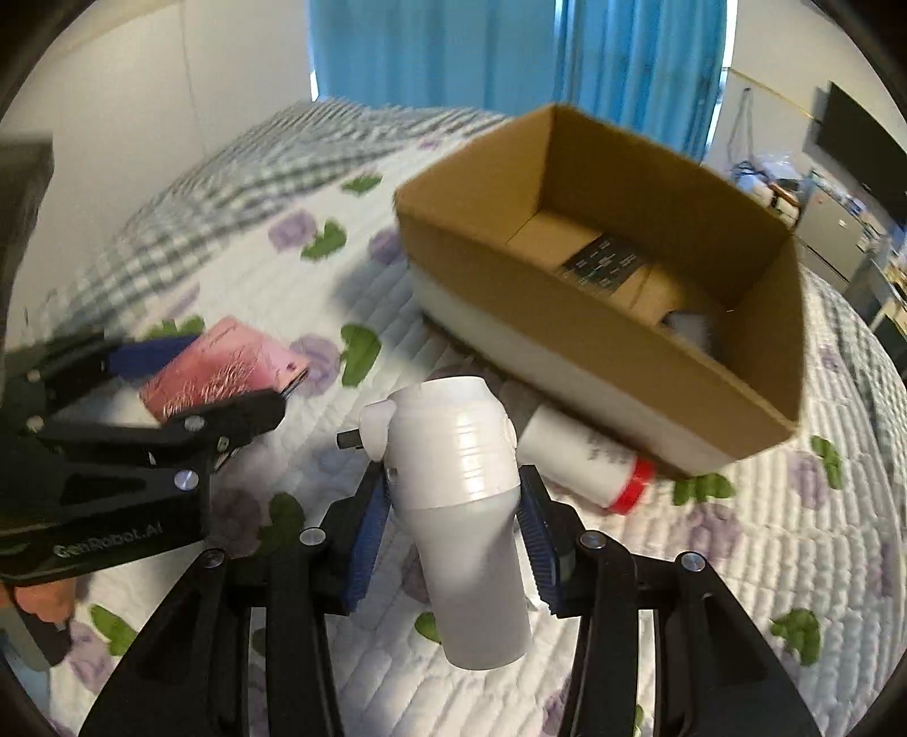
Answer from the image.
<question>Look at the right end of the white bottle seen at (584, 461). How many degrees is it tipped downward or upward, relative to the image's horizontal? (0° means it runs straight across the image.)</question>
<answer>30 degrees downward</answer>
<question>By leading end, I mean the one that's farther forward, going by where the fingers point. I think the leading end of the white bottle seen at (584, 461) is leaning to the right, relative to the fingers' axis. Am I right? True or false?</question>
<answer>false</answer>
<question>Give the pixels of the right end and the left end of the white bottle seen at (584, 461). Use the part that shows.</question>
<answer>(643, 495) and (524, 427)</answer>
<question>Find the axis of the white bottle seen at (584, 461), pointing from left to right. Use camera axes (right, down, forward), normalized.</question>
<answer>(0.82, 0.46, -0.33)</answer>
